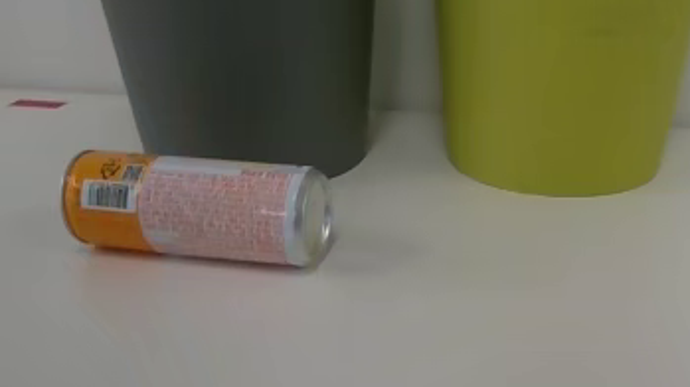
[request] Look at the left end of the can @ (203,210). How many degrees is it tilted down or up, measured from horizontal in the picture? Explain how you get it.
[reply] Ends: left (61,196); right (331,222)
Result: 6° up
